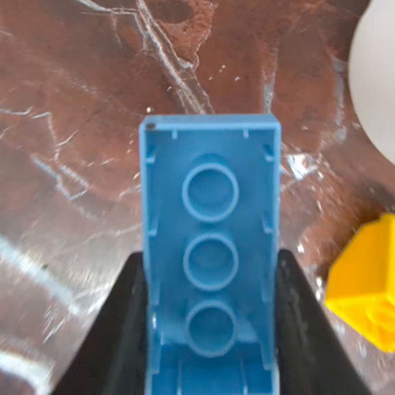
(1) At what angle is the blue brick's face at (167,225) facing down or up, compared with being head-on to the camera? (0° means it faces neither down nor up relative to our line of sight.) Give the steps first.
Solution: Normal (right, down, forward): (-0.07, 0.37, -0.92)
Result: Down by 26°
